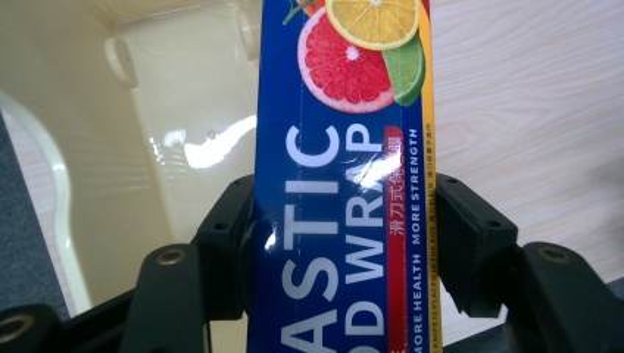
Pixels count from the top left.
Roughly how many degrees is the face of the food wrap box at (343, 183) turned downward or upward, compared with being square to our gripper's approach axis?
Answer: Up by 27 degrees.
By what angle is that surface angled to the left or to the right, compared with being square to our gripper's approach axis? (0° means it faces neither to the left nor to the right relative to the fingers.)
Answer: Right by 1 degree.
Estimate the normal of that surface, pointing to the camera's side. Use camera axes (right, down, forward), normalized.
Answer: x=0.01, y=-0.16, z=-0.99
